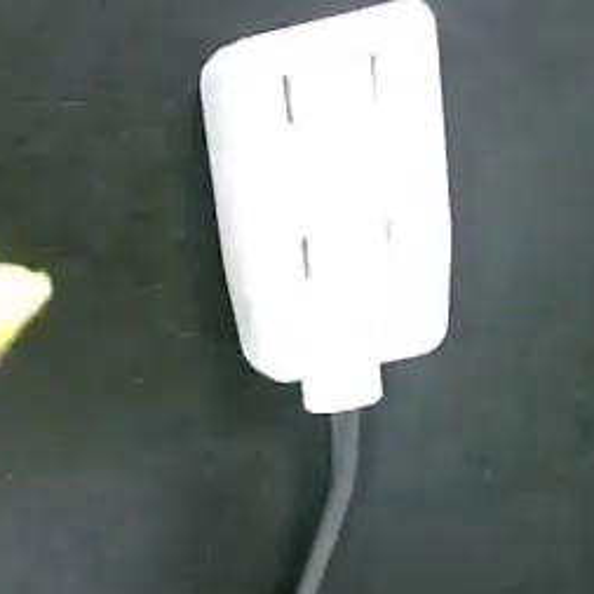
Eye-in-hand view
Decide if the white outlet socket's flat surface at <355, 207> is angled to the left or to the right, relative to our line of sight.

To the right

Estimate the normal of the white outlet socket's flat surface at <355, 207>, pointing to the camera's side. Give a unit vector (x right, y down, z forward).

x=0.22, y=0.14, z=-0.97

